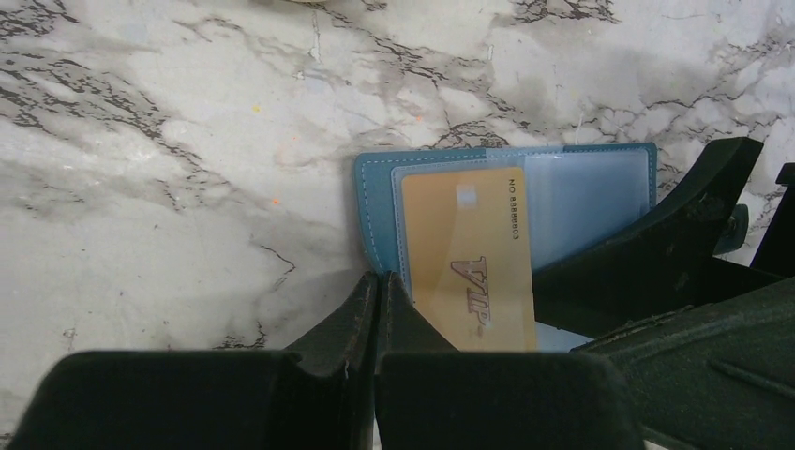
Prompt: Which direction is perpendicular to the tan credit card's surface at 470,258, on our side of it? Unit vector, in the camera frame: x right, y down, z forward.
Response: [0.28, 0.01, -0.96]

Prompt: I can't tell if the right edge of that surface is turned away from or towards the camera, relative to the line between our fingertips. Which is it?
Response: away

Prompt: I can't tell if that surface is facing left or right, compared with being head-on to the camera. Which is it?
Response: right

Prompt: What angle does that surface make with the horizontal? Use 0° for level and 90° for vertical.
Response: 6°

